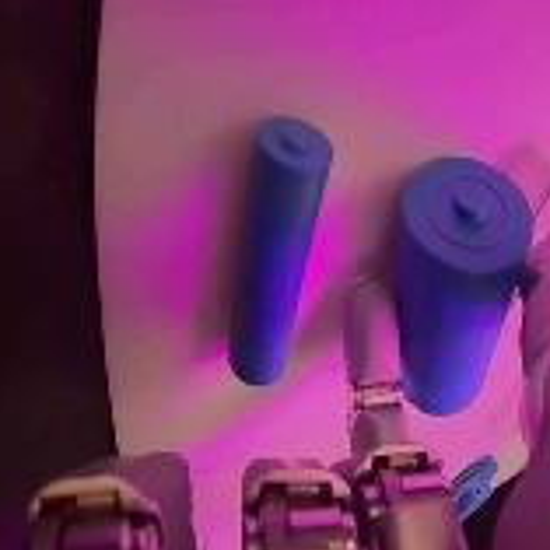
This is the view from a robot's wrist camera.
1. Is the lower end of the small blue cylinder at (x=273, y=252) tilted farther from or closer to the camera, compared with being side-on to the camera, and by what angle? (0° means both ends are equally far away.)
42° farther
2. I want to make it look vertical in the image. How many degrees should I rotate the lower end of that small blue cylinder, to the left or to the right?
Turn it 10° right
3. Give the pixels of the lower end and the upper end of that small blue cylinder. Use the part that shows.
(x=254, y=384) and (x=299, y=121)
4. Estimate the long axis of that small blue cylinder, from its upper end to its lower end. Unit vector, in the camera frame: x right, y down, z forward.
[-0.15, 0.73, 0.66]
